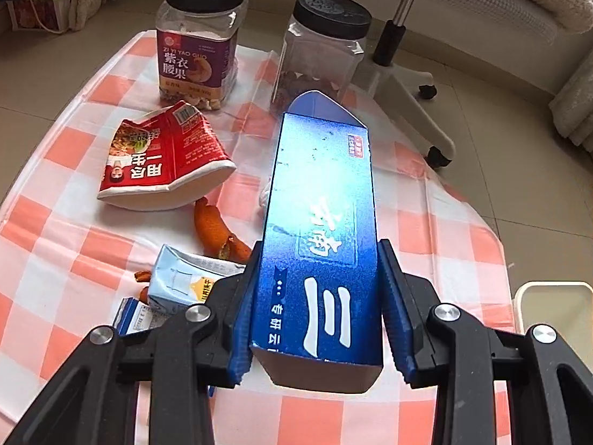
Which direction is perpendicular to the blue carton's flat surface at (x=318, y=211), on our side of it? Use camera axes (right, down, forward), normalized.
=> [0.12, -0.49, -0.86]
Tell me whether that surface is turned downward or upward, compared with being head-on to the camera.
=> up
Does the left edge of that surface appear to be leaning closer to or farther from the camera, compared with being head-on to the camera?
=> closer
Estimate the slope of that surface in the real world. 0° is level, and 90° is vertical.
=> 4 deg
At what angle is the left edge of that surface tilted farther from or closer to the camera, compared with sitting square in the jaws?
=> closer by 10 deg
